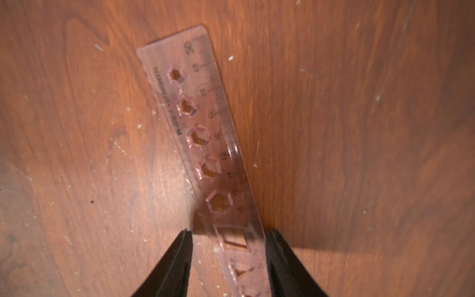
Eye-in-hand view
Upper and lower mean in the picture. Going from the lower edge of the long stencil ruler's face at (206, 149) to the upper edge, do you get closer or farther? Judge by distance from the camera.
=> Closer
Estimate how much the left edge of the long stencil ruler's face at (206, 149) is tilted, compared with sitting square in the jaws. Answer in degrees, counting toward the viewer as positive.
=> -6
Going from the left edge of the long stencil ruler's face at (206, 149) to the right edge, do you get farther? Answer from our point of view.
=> No
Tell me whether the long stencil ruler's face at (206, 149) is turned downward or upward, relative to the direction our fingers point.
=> Up
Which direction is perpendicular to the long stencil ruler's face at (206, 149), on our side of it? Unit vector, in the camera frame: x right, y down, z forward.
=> (-0.08, 0.31, -0.95)
